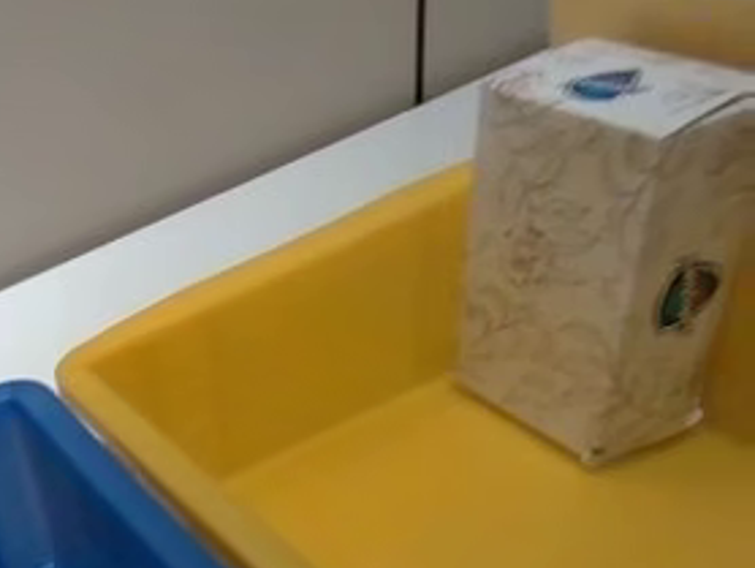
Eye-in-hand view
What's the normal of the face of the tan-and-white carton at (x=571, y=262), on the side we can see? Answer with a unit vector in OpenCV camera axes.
(-0.76, 0.36, -0.55)
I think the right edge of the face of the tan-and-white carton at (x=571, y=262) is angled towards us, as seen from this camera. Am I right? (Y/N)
Y
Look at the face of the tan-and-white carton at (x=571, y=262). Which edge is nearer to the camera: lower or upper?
upper
